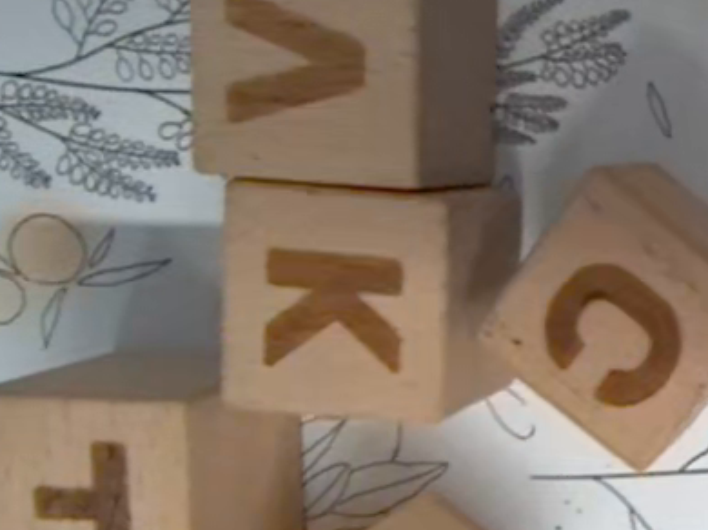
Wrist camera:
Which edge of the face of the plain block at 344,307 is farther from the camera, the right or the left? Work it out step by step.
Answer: Normal (right, down, forward): (-0.43, 0.09, -0.90)
Result: left
